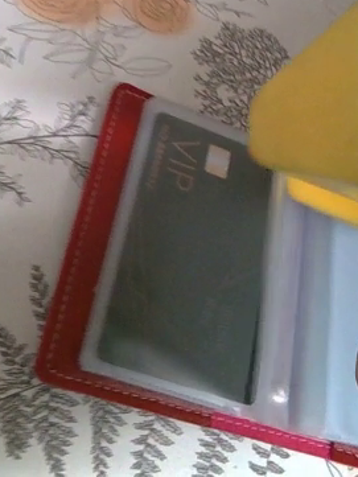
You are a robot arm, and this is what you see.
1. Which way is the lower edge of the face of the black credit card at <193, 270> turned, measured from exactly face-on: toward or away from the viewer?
Toward the viewer.
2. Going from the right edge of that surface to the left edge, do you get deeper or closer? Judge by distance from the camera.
Closer.
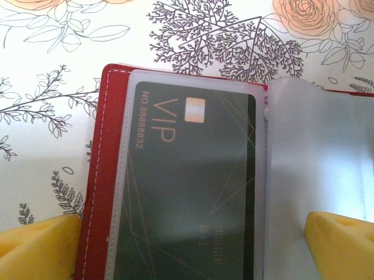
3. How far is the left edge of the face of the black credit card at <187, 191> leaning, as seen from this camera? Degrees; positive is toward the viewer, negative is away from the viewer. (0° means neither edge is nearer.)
4
